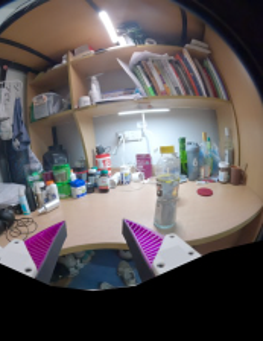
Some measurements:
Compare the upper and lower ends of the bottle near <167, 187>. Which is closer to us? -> The upper end
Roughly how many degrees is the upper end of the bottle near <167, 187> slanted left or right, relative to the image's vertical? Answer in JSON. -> {"direction": "right", "degrees": 2}
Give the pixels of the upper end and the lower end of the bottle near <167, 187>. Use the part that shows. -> <167, 146> and <163, 227>
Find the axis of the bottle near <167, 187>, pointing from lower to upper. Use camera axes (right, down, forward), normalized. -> [-0.05, -0.99, -0.15]
